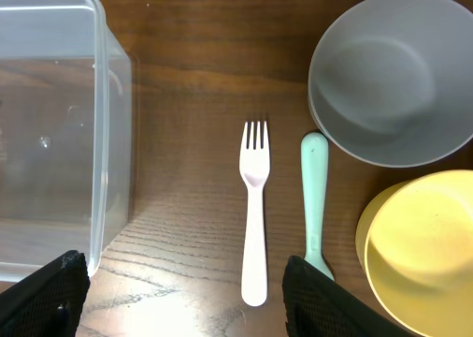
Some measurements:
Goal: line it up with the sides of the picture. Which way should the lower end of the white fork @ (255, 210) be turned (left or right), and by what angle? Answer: 0°.
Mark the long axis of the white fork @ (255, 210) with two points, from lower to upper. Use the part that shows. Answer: (254, 306) and (255, 122)
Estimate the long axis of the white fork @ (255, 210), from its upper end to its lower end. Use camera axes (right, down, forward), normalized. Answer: [0.00, 1.00, 0.01]
